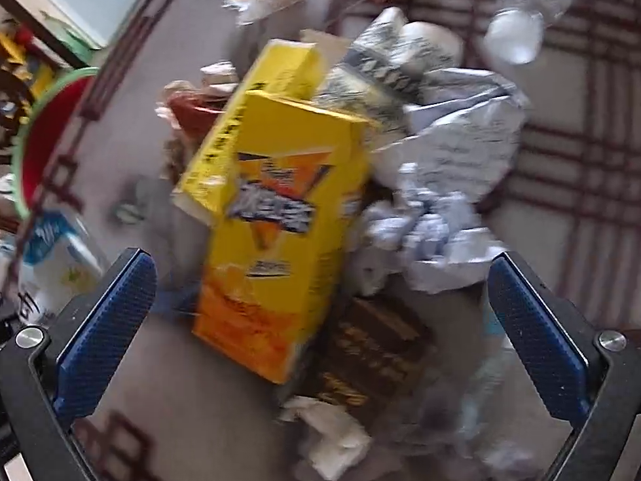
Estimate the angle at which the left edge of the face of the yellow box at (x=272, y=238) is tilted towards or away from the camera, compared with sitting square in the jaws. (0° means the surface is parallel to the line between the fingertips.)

Away by 22°

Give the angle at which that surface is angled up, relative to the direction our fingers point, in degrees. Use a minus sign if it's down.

17

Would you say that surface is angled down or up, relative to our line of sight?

Down

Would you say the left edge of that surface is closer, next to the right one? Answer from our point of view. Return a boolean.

False

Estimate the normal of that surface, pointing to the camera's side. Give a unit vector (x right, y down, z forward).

[-0.37, 0.20, -0.91]

